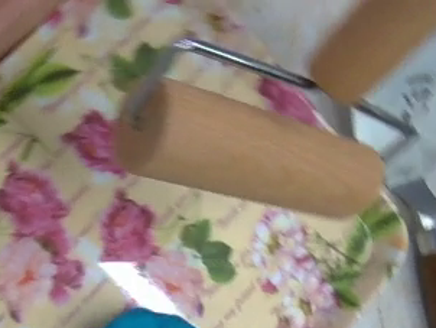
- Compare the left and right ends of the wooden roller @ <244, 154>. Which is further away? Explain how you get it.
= Ends: right <379, 195>; left <119, 116>
Axis, left to right (right, down, forward): [0.76, 0.24, 0.60]
Result: the right end
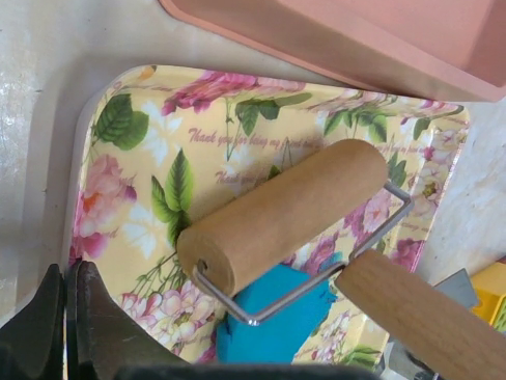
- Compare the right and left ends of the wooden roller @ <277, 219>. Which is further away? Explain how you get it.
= Ends: right <380, 154>; left <188, 276>
Axis, left to right (right, down, forward): [0.63, -0.38, 0.68]
Result: the right end
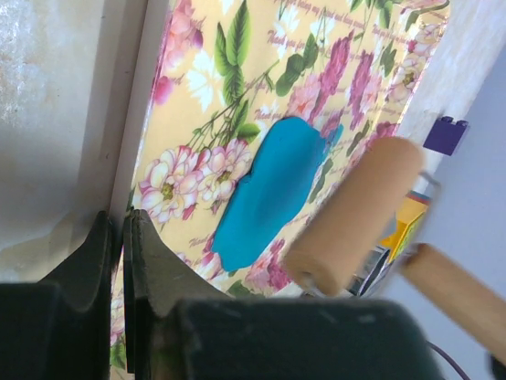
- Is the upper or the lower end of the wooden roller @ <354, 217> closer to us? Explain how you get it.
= Ends: upper <408, 141>; lower <303, 288>
Axis, lower to upper (right, down, forward): [0.55, -0.64, 0.53]
Result: the lower end
